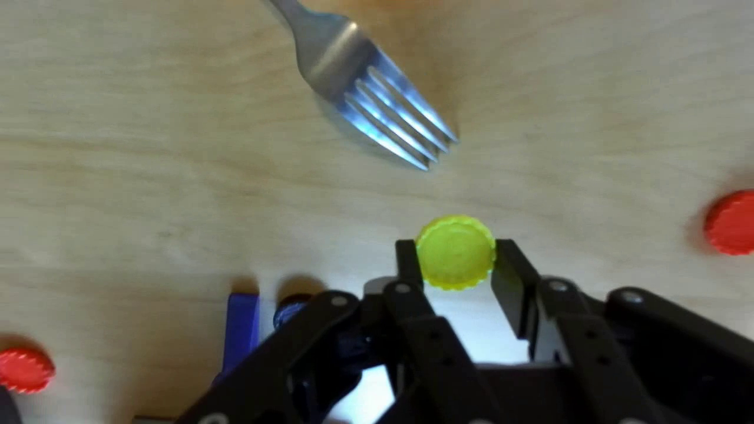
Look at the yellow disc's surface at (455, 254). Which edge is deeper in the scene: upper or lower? lower
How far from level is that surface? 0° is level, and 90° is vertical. 10 degrees
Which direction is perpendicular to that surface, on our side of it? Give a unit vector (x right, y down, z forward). x=-0.04, y=0.31, z=-0.95
